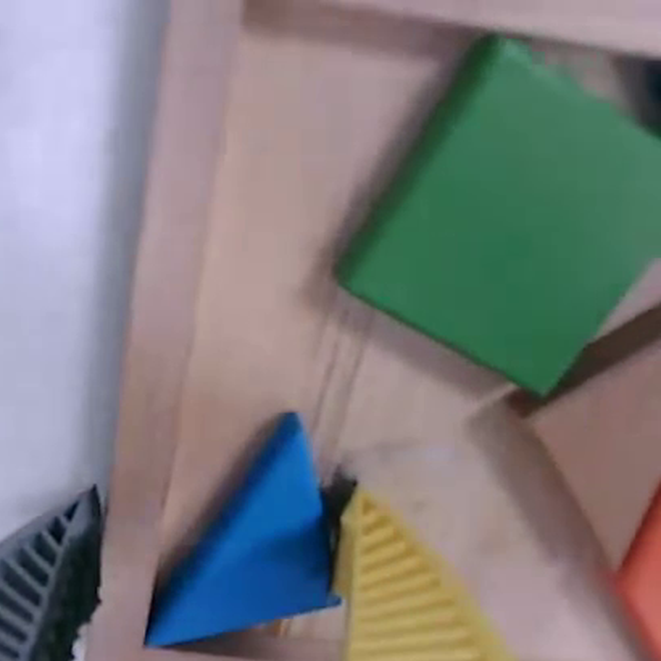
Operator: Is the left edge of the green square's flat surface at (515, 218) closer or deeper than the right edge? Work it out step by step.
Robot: Normal (right, down, forward): x=0.20, y=0.31, z=-0.93
Result: Closer.
